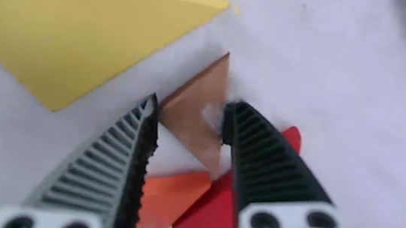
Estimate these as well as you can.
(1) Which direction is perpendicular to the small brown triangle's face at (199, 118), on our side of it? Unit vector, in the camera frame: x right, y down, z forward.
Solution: (0.11, 0.64, -0.76)
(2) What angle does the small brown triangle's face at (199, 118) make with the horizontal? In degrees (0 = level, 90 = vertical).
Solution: 2 degrees
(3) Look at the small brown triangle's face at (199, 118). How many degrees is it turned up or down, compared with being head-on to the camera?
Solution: down by 40 degrees
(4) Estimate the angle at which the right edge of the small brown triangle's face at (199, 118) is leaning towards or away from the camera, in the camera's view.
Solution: away by 7 degrees
